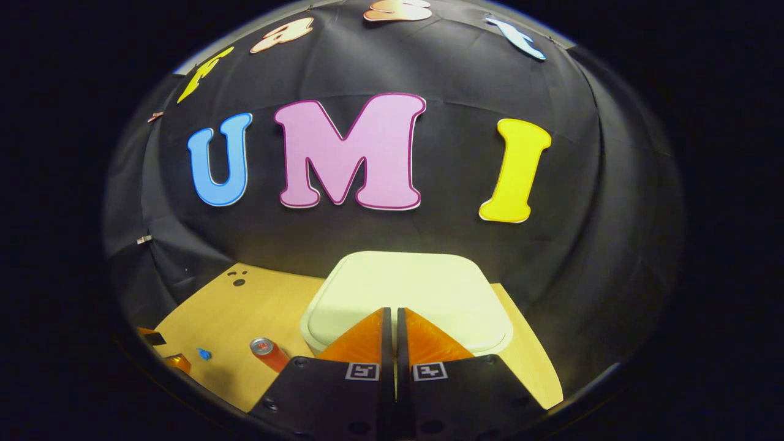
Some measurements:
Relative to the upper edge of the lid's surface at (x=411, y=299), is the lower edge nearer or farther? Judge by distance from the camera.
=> nearer
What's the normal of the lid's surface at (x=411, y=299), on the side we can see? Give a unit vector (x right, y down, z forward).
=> (0.02, -0.95, -0.30)
